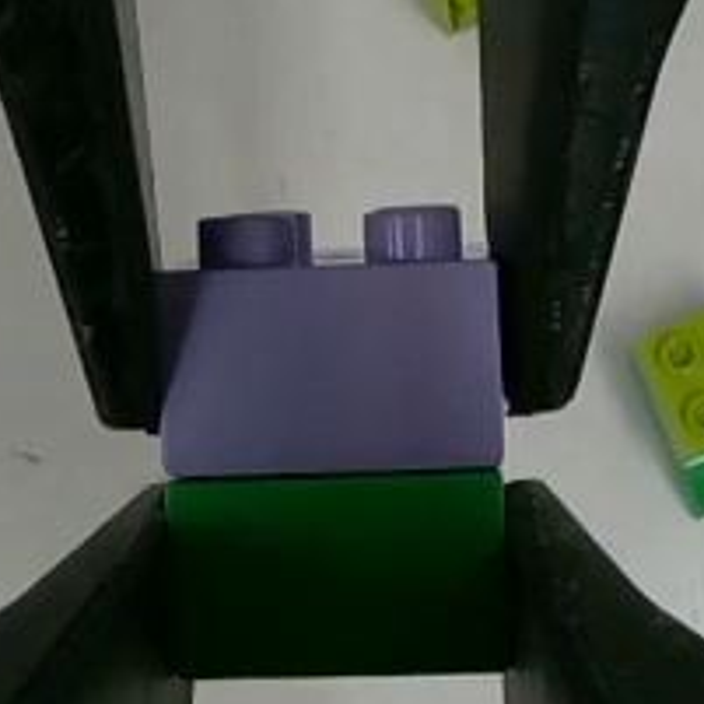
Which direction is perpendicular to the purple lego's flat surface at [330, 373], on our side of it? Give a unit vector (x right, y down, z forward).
[-0.07, 0.10, -0.99]
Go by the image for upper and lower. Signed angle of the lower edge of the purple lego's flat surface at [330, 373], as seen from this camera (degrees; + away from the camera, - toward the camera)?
7
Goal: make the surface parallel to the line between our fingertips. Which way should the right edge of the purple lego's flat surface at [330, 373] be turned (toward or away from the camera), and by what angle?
turn it away from the camera by 2 degrees
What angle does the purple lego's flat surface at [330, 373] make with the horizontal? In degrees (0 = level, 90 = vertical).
14 degrees
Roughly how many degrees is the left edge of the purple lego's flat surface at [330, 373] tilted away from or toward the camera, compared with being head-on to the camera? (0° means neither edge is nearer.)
away from the camera by 5 degrees
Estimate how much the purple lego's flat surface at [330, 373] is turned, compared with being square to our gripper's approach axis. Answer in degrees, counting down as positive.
-45
